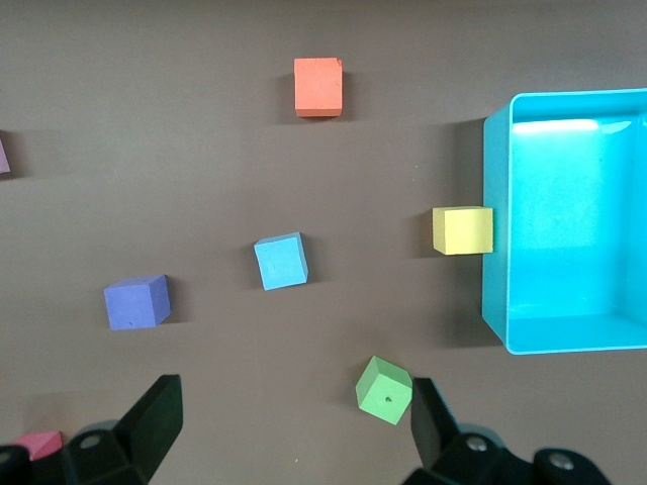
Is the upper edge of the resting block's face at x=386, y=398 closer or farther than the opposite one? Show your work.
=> Normal (right, down, forward): [-0.01, 0.16, -0.99]
Result: closer
